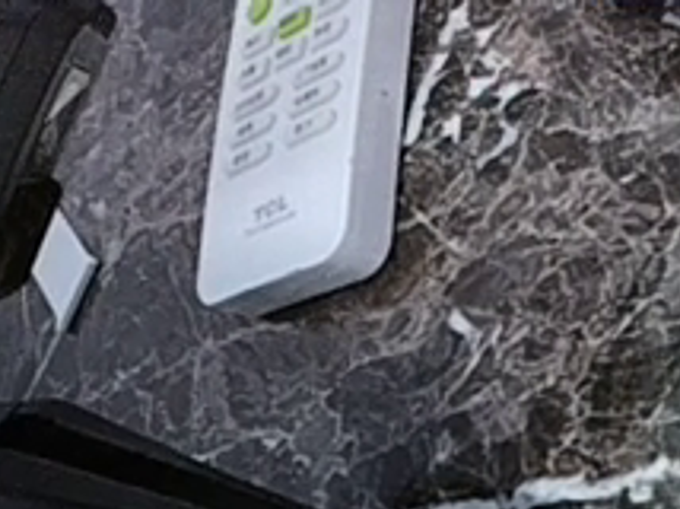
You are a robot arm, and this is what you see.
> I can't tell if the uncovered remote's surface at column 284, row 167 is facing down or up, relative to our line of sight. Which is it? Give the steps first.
Normal (right, down, forward): x=-0.73, y=-0.28, z=-0.62
Result: up
